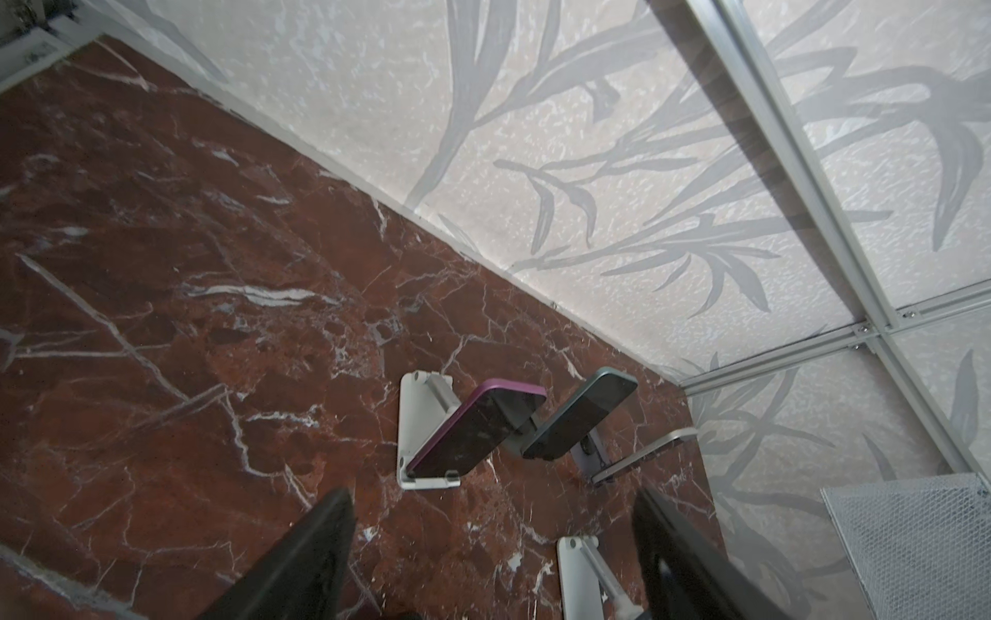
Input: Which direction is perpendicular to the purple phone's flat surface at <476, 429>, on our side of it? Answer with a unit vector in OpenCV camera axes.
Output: [0.27, 0.70, -0.66]
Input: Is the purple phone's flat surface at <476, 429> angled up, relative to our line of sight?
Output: No
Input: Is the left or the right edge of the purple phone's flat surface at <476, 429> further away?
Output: Right
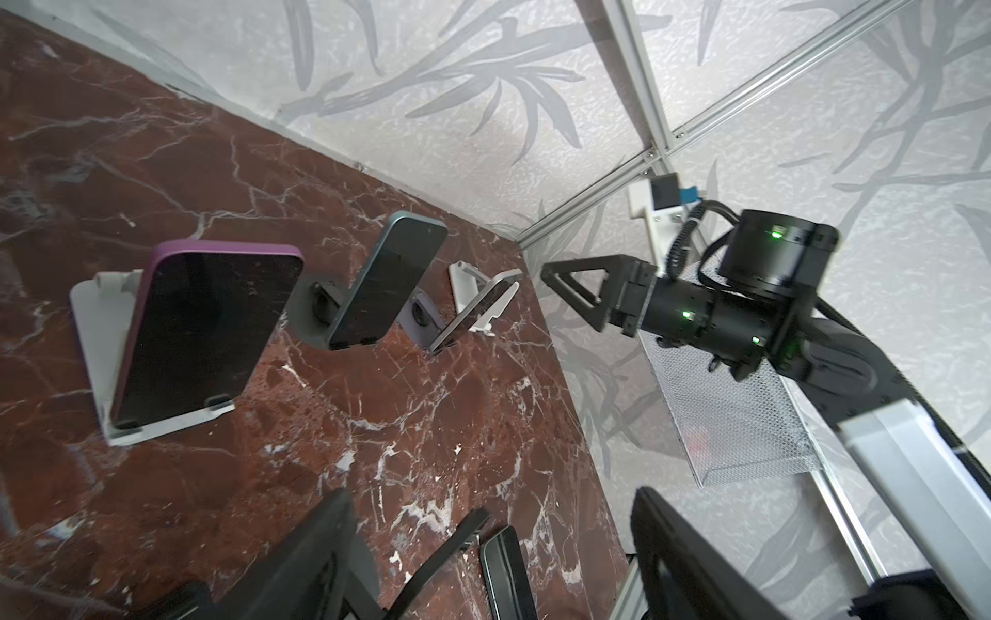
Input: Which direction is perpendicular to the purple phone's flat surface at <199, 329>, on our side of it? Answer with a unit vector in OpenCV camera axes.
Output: [0.61, 0.74, -0.28]
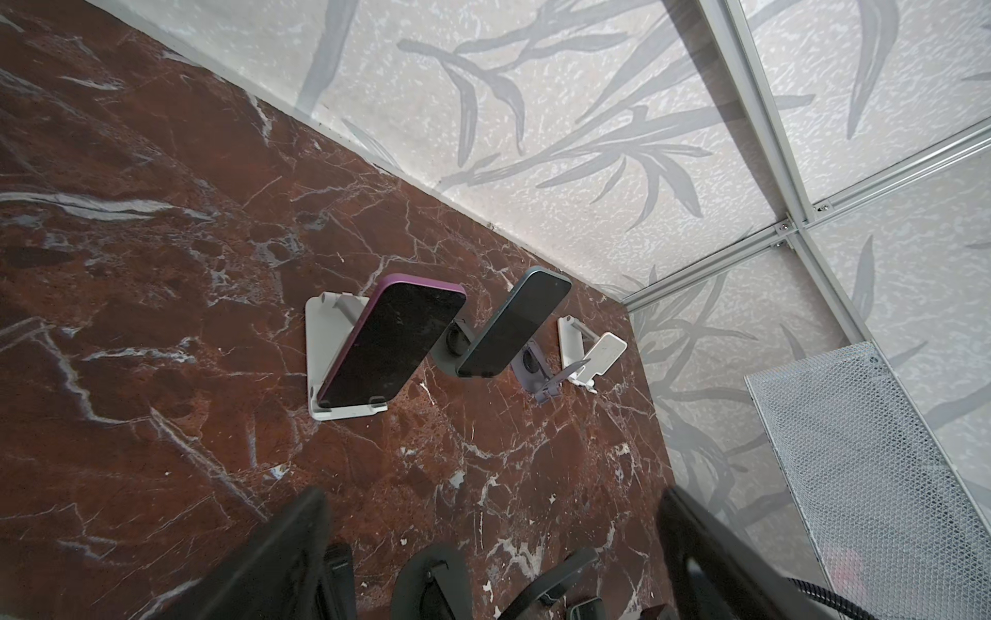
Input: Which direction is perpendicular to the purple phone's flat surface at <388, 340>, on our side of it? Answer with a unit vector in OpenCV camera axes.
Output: [0.41, 0.75, -0.52]
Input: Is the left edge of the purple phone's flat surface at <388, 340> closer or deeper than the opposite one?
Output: Closer
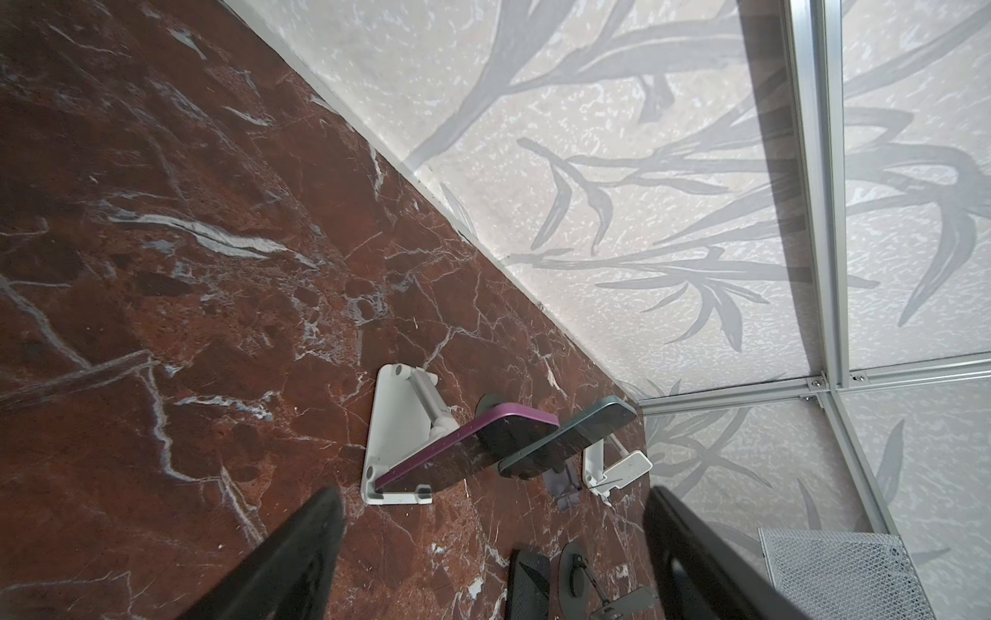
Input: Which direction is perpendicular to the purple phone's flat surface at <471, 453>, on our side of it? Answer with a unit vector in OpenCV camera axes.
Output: [0.22, 0.77, -0.59]
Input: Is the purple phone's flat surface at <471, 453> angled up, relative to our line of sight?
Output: No
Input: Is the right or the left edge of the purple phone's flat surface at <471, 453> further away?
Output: Right
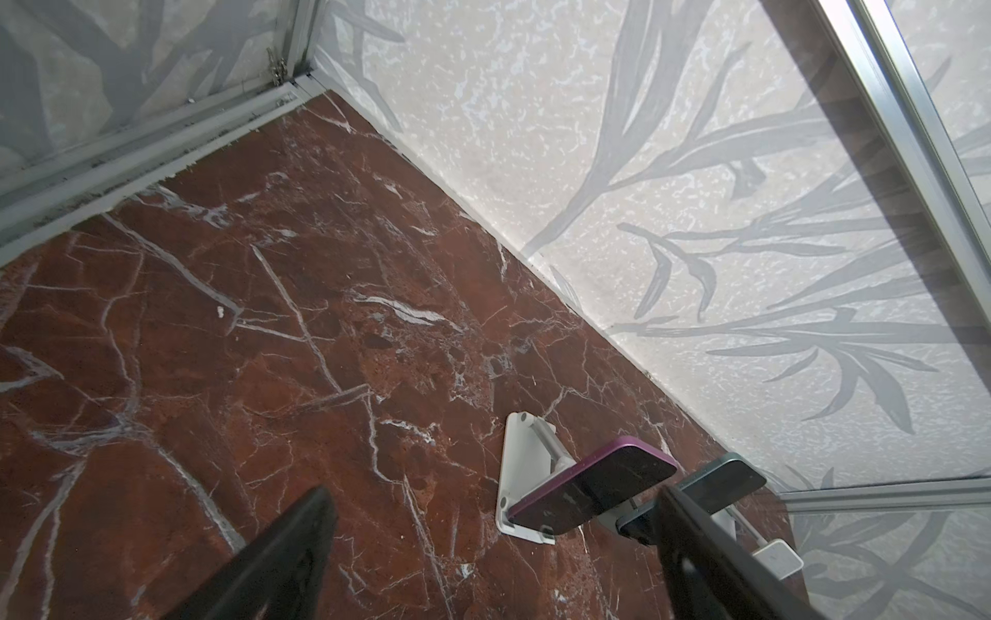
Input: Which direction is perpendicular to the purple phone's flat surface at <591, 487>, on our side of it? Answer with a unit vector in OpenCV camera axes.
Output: [0.04, 0.62, -0.78]
